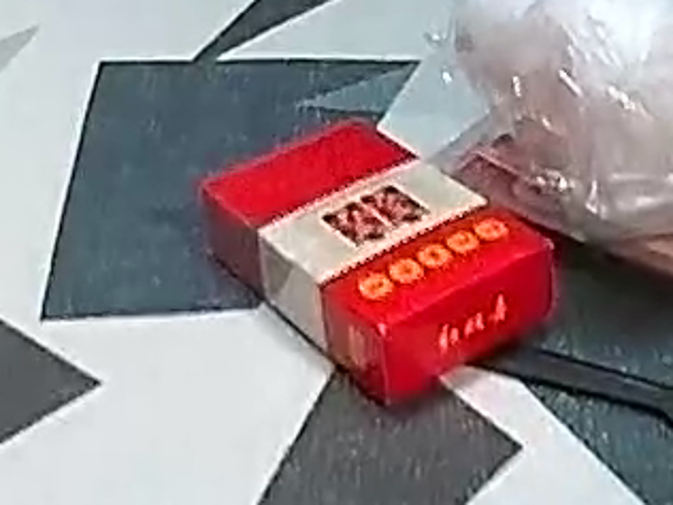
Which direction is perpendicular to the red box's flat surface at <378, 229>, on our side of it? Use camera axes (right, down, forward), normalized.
(-0.08, -0.81, -0.57)
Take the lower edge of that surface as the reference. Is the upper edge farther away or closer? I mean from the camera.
Farther away.
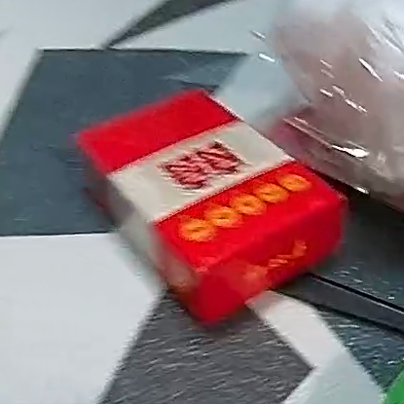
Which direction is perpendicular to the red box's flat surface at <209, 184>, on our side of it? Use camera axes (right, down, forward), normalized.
(-0.06, -0.76, -0.64)
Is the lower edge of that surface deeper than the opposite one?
No.
